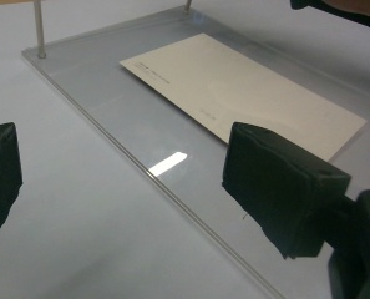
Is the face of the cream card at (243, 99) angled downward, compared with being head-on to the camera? no
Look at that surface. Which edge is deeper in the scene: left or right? right
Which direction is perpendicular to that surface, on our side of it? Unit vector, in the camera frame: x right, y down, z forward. (0.32, -0.69, -0.65)
